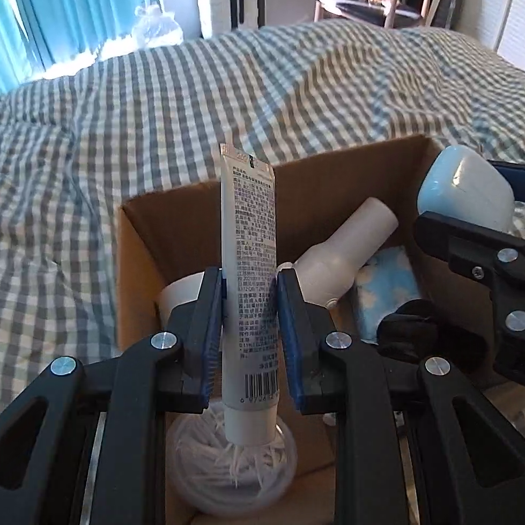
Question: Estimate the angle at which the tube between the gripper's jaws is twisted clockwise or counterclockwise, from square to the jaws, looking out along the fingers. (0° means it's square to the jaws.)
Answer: CCW by 2°

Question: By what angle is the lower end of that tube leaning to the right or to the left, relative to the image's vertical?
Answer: right by 2°

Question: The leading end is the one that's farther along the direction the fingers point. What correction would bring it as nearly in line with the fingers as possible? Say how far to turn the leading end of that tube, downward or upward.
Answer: turn it down by 57°

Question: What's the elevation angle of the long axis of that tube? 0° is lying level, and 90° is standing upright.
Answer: 19°

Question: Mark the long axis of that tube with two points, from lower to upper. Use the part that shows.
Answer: (253, 445) and (245, 143)

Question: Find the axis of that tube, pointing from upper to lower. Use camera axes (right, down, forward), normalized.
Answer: [0.04, 0.99, -0.11]

